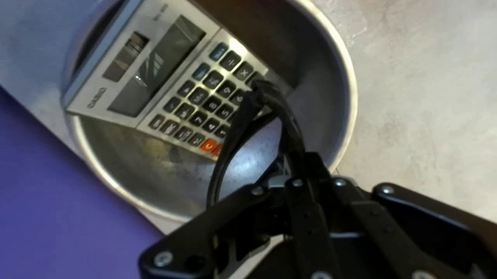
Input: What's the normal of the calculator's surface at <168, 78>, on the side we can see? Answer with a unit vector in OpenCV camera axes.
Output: [0.39, 0.74, -0.55]
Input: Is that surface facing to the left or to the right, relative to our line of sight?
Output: right
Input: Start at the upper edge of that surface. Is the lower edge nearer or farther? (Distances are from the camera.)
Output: farther
